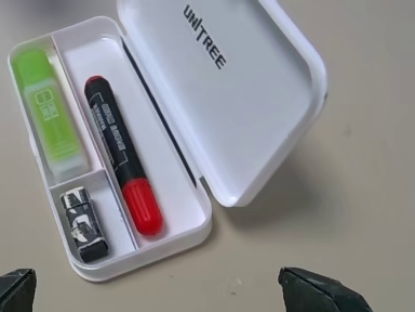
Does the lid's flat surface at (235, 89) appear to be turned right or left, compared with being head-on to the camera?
Left
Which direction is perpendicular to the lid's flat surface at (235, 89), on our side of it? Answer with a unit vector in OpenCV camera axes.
[-0.81, -0.03, -0.59]
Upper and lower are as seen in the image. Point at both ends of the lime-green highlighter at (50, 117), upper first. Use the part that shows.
(27, 50) and (72, 177)
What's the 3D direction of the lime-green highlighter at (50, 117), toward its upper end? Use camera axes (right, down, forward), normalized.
[-0.41, -0.74, 0.53]
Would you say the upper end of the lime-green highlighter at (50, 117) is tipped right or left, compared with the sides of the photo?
Left
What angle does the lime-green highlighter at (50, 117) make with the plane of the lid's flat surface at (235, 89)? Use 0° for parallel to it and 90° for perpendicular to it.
2°
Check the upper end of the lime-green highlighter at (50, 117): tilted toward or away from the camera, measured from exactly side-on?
Away
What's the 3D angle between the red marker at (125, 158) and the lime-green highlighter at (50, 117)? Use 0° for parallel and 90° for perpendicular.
3°
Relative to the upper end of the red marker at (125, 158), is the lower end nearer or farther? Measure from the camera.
Nearer
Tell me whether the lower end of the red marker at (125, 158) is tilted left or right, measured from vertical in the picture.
Right
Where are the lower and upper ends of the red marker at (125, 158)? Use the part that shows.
(153, 235) and (94, 76)
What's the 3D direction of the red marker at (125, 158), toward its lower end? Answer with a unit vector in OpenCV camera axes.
[0.37, 0.77, -0.52]
